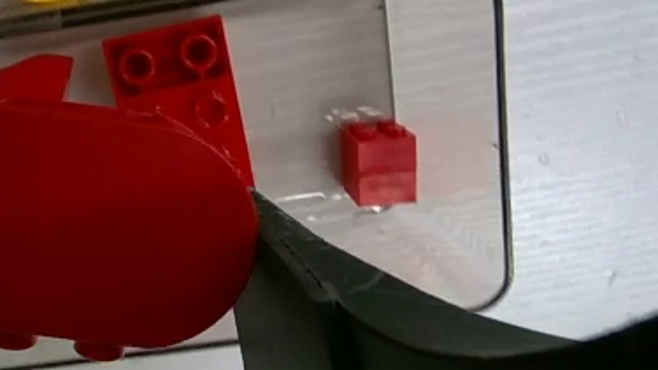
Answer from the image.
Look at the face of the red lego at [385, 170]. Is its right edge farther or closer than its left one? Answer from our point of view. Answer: Farther
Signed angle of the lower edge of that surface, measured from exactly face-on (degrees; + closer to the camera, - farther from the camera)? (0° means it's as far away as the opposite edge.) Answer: -16
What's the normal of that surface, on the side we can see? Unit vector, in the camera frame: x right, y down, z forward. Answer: (0.27, 0.27, -0.92)
